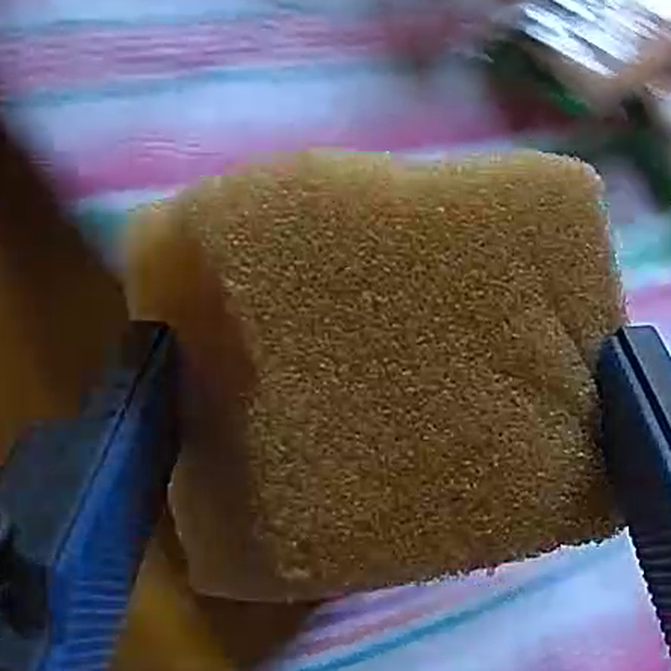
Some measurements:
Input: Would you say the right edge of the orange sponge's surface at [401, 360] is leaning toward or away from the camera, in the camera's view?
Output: away
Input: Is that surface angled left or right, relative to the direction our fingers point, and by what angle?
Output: 13 degrees right
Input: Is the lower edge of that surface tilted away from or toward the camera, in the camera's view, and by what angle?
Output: 4 degrees toward
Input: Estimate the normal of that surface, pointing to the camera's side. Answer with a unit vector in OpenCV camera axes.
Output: x=0.14, y=-0.09, z=-0.99
